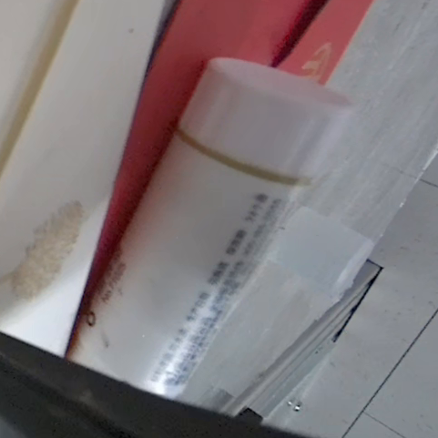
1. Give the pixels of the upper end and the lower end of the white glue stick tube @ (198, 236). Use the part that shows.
(289, 72) and (114, 388)
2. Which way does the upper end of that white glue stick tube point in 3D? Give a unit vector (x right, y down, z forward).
[0.42, -0.82, -0.40]
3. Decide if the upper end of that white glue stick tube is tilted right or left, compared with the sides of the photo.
Right.
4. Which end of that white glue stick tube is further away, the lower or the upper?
The lower end.
